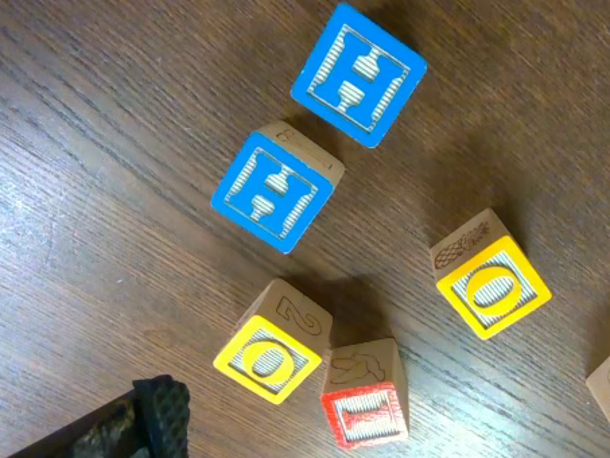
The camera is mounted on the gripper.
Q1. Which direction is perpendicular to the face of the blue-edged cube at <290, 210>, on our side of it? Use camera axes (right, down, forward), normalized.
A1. (-0.20, 0.35, -0.92)

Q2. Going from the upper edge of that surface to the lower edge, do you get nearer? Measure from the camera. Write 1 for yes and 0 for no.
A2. 0

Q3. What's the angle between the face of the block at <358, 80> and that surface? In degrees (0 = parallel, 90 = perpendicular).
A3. 1°.

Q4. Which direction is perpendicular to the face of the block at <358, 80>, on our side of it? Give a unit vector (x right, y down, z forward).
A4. (-0.21, 0.35, -0.91)

